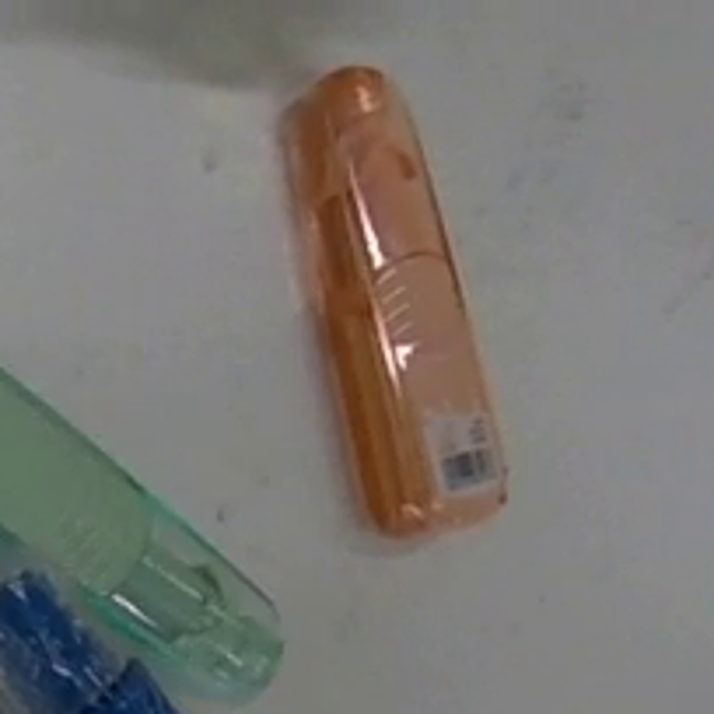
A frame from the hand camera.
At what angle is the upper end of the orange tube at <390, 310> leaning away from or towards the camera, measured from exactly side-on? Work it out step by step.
Ends: upper <337, 71>; lower <439, 533>
Axis, lower to upper (right, down, forward): [-0.26, -0.94, 0.20]
Result: 13° away.
